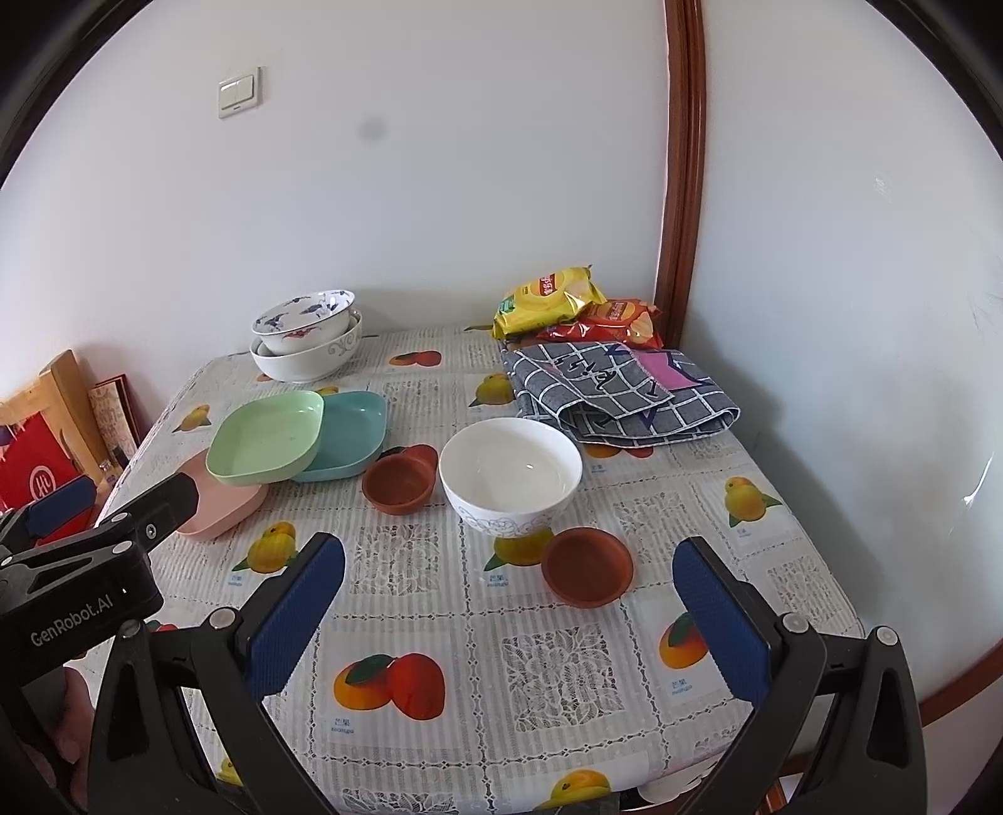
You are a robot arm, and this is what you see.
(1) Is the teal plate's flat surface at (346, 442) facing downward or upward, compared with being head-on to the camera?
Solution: up
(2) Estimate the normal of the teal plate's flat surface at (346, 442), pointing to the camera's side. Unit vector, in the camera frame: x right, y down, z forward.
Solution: [0.00, -0.79, -0.61]
